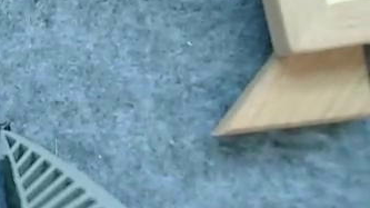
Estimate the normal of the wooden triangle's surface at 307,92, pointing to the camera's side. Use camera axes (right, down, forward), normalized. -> [0.16, -0.04, -0.99]
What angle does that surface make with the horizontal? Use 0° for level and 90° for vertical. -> 4°.
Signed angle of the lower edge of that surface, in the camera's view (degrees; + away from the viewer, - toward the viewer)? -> -4
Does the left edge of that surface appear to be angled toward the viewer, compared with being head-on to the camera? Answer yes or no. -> Yes.
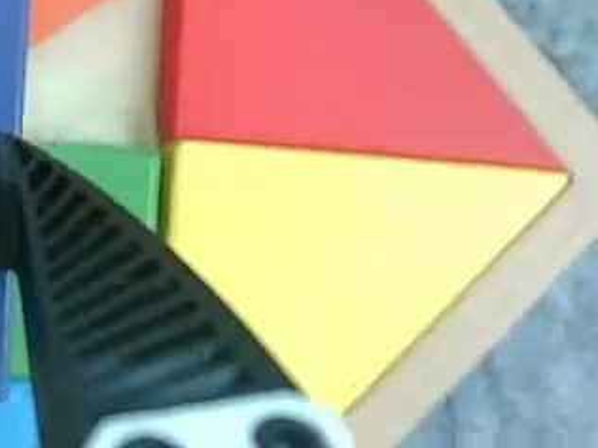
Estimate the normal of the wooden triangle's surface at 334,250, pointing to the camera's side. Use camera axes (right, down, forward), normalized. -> [0.40, 0.14, -0.90]
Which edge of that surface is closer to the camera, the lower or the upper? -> The upper edge.
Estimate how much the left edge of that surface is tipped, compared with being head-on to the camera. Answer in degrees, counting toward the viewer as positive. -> 26
